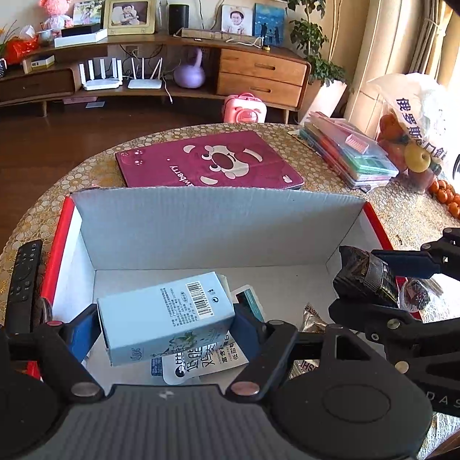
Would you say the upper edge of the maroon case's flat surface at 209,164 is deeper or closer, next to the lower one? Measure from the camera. deeper
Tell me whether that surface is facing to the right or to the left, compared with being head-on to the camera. right
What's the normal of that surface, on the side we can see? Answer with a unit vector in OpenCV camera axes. (0.17, -0.64, -0.74)
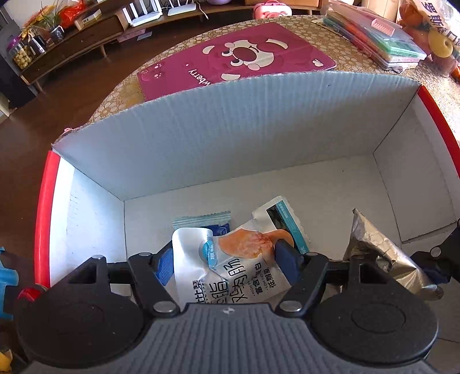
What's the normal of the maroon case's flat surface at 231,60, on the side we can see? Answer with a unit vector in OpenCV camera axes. (-0.12, -0.37, -0.92)
